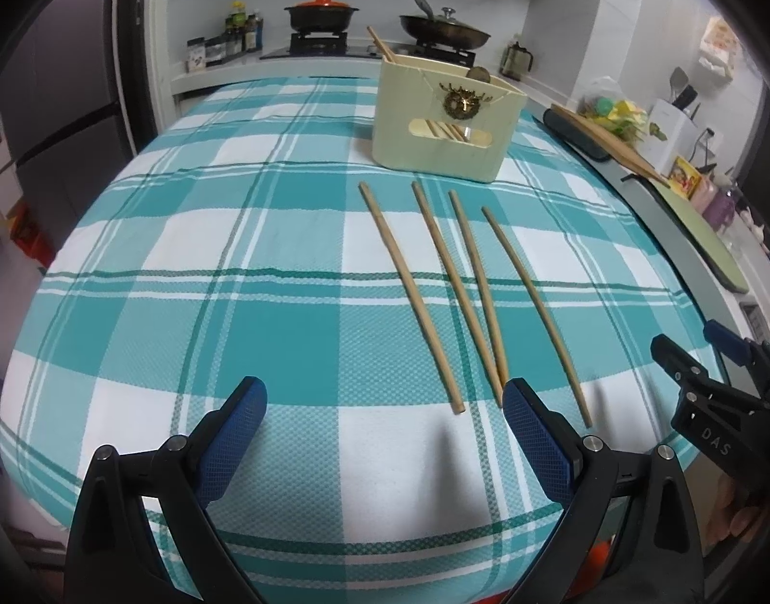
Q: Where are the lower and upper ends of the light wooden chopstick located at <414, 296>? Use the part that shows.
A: <462, 412> and <362, 181>
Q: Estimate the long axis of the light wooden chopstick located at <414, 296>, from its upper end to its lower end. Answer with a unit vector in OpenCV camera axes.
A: [0.28, 0.78, -0.55]
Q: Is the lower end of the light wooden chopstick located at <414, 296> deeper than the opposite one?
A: No.
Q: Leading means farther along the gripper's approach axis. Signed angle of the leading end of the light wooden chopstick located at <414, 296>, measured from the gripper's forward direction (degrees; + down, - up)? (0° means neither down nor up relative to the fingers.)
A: -38
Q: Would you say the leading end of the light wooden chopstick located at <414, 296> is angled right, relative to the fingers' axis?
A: No.
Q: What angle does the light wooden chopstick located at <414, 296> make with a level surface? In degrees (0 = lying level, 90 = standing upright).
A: 1 deg.
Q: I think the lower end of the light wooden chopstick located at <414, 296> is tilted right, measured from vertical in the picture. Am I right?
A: Yes.
